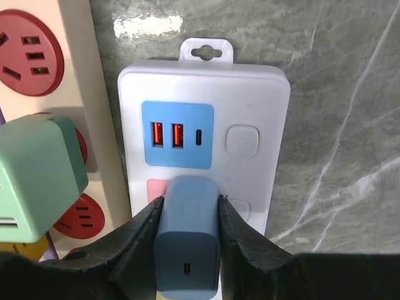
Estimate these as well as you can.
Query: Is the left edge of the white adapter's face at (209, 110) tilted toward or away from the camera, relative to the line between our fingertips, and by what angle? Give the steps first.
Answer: Normal (right, down, forward): x=-0.10, y=0.41, z=-0.91
Line between the fingertips: x=1.00, y=0.00, z=-0.01
Result: away by 5 degrees
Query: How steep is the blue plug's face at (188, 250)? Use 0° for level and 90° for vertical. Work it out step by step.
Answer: Normal (right, down, forward): x=-0.04, y=0.37, z=-0.93
Up: x=-0.10, y=0.41, z=-0.91
Result: 5 degrees
